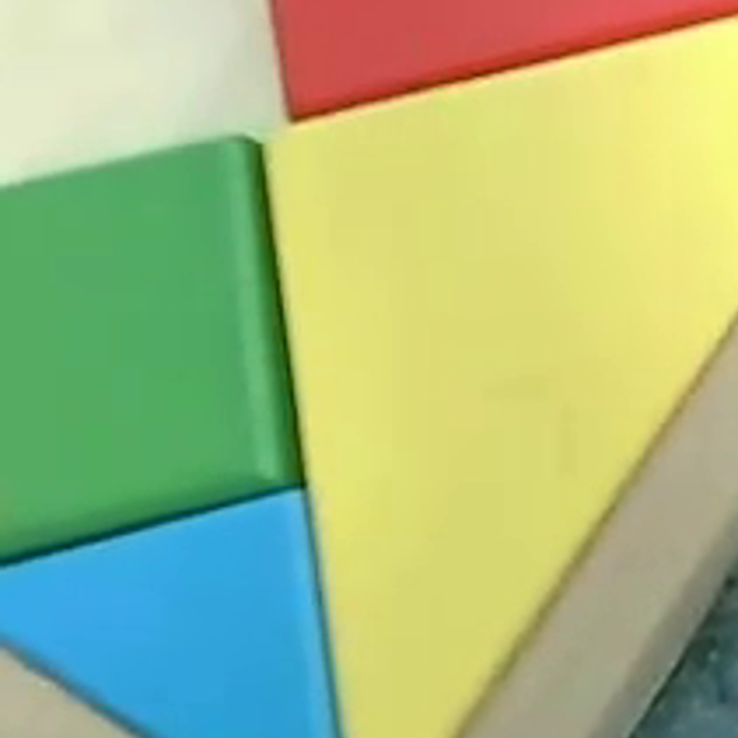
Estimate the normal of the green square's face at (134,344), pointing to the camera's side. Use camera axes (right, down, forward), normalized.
(-0.45, -0.26, -0.85)
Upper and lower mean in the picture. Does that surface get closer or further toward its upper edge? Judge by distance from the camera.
further
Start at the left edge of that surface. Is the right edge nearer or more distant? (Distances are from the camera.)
nearer
